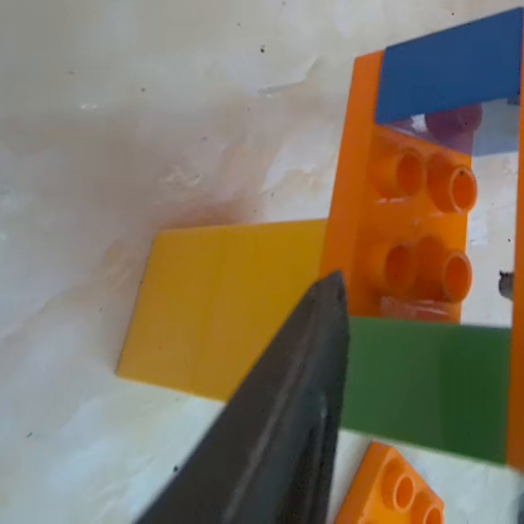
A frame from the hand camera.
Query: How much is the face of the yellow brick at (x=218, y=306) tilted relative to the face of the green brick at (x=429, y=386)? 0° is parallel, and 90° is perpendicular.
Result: 4°
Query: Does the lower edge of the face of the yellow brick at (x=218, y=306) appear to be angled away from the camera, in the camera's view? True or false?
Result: false
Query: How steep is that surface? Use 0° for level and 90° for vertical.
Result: 90°
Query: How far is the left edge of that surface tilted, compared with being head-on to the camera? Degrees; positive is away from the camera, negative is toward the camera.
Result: 61
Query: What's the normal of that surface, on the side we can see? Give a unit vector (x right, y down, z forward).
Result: x=-0.84, y=-0.10, z=-0.53
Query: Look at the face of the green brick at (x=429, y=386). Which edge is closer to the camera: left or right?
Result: right
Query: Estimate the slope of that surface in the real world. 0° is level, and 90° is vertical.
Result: 86°
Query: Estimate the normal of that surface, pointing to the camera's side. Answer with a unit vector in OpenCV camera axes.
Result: x=-0.80, y=-0.10, z=-0.59
